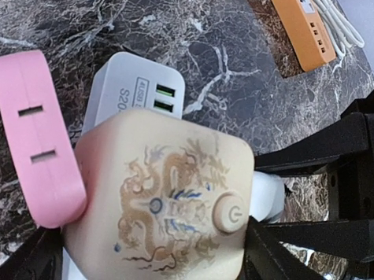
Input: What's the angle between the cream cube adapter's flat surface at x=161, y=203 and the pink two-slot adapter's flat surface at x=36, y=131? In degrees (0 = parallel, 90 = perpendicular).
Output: 4 degrees
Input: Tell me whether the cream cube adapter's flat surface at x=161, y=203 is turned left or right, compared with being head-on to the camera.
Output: right
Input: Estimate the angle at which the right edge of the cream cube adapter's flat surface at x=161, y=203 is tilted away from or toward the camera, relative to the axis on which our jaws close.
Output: away by 23 degrees
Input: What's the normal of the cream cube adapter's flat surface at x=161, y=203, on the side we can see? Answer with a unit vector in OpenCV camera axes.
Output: [0.51, -0.13, -0.85]
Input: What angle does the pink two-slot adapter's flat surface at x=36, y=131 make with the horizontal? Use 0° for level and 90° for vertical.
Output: 7 degrees
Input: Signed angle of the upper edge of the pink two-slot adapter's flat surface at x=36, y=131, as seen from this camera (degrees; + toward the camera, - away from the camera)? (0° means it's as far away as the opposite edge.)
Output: -12
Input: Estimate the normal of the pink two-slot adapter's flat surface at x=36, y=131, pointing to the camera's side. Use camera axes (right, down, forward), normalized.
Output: [0.49, -0.20, -0.85]
